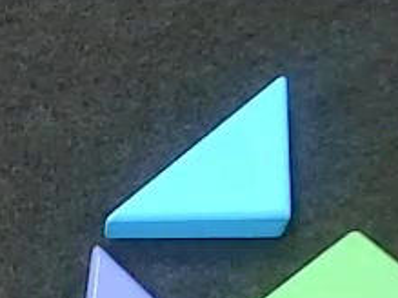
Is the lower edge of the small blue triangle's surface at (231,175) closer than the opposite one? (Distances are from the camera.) yes
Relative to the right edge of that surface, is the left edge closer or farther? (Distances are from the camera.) closer
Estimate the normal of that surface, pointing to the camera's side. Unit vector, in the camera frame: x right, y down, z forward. [0.09, -0.59, -0.80]
